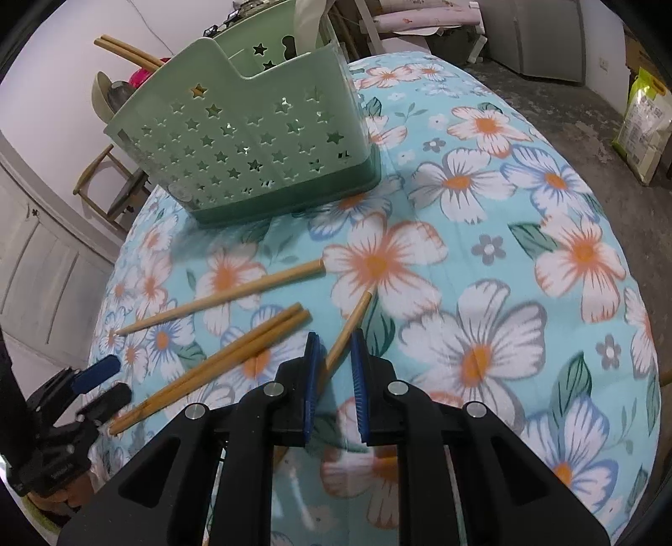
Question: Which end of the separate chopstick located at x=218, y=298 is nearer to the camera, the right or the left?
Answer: The right end

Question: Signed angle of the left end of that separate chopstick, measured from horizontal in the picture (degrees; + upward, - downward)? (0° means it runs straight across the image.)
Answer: -18

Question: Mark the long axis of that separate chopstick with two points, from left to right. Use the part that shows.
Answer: x=116, y=333 and x=323, y=265

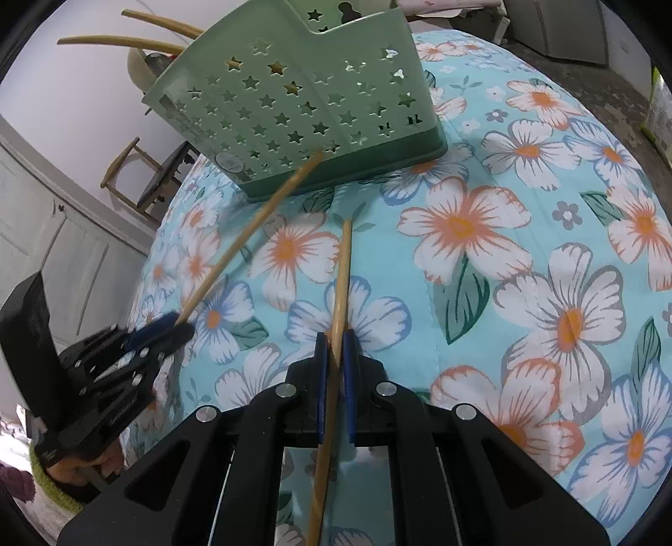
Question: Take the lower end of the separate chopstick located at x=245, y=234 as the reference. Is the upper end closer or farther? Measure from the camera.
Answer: Closer

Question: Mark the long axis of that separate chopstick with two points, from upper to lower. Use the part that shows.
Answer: x=322, y=152 and x=178, y=324

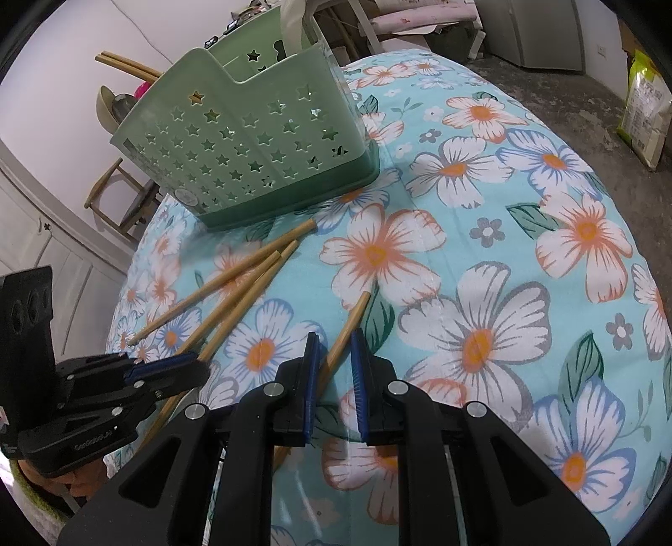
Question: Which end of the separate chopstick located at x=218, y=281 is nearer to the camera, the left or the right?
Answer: The right end

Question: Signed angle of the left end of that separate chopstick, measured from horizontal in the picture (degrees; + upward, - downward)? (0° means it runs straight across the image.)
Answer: -33

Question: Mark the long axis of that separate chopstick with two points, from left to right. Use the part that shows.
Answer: x=128, y=345 and x=315, y=223

